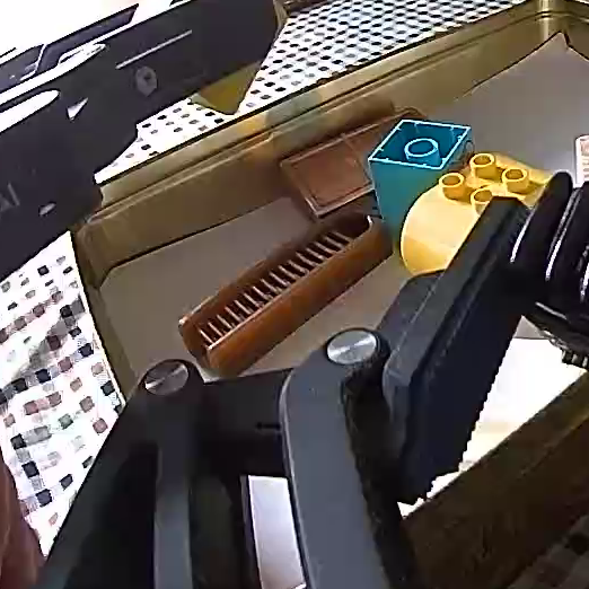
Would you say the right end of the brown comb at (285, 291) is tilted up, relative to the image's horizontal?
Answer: Yes.
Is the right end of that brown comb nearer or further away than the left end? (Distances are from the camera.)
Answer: Further away.
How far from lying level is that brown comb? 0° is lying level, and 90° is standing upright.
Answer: 3 degrees.
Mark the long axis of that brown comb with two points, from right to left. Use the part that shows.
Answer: (379, 225) and (193, 356)
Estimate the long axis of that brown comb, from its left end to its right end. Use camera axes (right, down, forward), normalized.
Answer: x=0.77, y=-0.54, z=0.35
